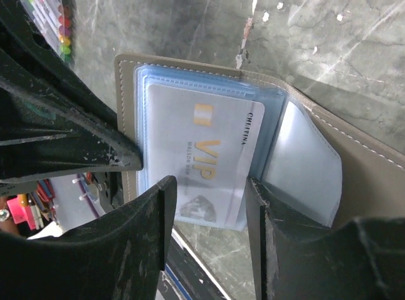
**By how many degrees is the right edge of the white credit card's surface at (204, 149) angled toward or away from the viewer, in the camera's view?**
Toward by 13 deg.

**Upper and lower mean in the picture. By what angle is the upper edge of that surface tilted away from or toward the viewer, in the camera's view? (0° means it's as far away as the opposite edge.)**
Toward by 32 deg.

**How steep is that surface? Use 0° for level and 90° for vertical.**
39 deg.

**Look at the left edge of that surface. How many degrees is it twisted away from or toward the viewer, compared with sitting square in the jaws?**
Away by 8 deg.

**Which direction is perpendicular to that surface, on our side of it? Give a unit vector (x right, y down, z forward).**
x=-0.20, y=0.53, z=-0.83

